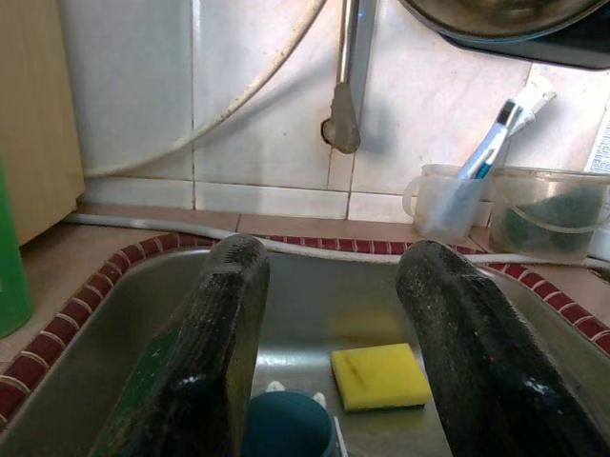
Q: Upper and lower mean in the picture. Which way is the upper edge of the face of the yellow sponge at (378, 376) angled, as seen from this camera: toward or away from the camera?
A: away
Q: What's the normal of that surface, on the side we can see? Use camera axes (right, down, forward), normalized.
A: [0.05, -0.80, -0.60]
